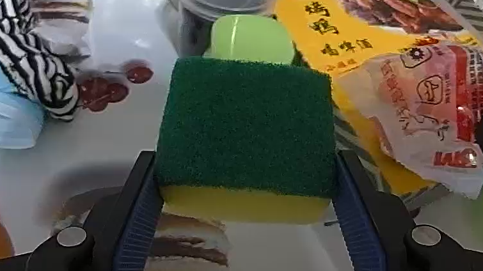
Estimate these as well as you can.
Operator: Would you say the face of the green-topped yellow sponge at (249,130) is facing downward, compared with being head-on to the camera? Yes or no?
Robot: no
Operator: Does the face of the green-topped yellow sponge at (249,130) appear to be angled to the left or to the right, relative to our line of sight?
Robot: right
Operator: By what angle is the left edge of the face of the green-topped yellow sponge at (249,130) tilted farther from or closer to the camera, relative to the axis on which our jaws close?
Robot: 6° closer
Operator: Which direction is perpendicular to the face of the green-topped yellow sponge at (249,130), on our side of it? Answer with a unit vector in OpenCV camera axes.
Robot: x=0.11, y=-0.47, z=-0.87
